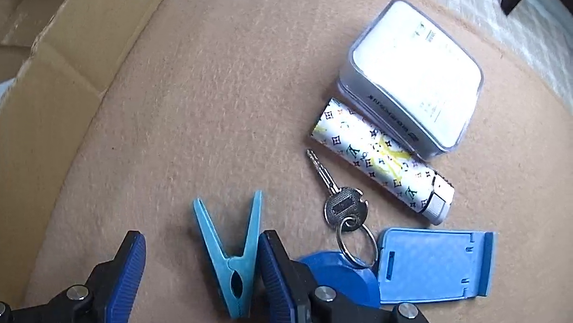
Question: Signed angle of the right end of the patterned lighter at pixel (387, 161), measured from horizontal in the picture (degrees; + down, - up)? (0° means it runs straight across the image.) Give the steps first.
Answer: Ends: right (449, 211); left (321, 116)
Result: 36

